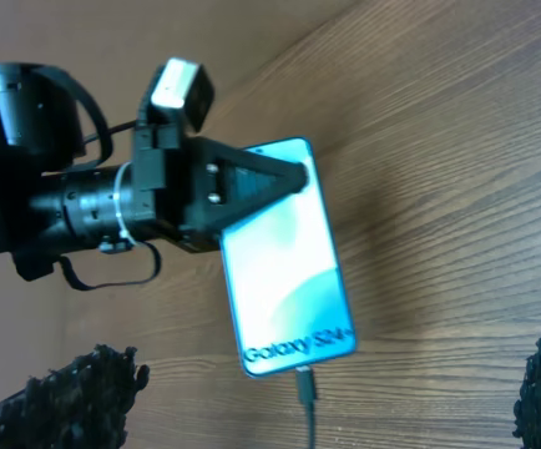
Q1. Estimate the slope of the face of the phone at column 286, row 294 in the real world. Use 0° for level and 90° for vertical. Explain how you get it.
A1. Normal (right, down, forward): x=-0.17, y=-0.25, z=-0.95
Up: x=-0.73, y=-0.16, z=-0.67
Result: 37 degrees.

